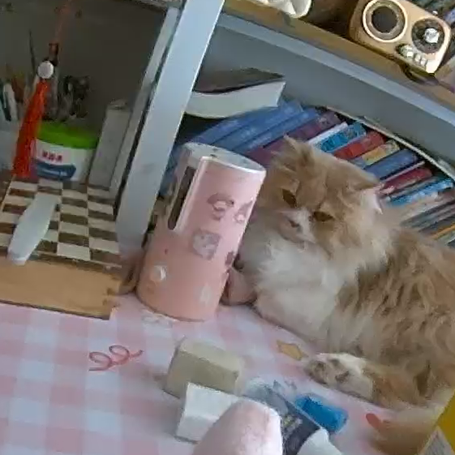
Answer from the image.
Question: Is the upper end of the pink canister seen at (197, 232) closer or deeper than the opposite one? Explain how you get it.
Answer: Ends: upper (225, 149); lower (171, 316)
Axis, lower to upper (right, down, forward): [0.31, -0.91, -0.27]
Result: Closer

